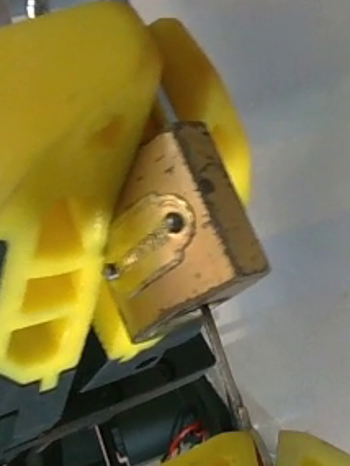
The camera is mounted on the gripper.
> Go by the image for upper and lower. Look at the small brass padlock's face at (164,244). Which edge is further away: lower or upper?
The lower edge
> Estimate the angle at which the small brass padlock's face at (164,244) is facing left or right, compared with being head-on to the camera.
Left by 43°
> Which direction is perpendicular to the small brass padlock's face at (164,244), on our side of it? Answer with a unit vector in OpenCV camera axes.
(-0.66, 0.15, -0.73)
